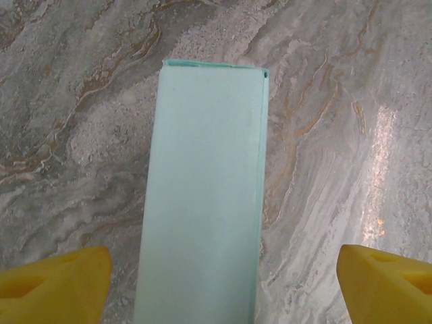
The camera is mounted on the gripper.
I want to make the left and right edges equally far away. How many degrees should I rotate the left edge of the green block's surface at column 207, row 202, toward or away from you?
turn it 4° toward me
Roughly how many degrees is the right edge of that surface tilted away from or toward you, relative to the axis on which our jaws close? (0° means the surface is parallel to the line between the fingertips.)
1° toward
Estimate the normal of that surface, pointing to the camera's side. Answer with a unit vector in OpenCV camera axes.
[-0.04, -0.12, -0.99]
